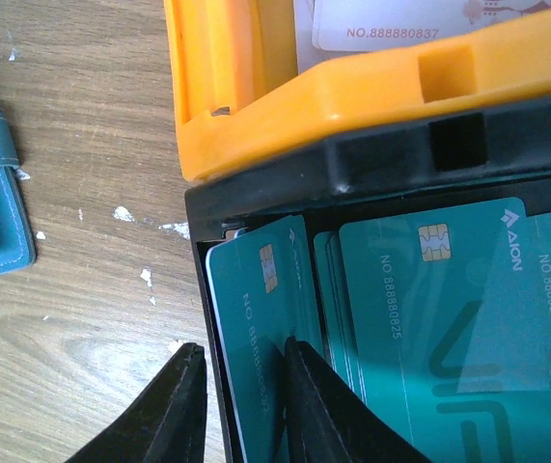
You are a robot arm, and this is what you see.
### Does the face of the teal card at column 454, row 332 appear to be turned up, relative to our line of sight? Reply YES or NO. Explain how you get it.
Normal (right, down, forward): x=-0.07, y=0.09, z=-0.99
Result: NO

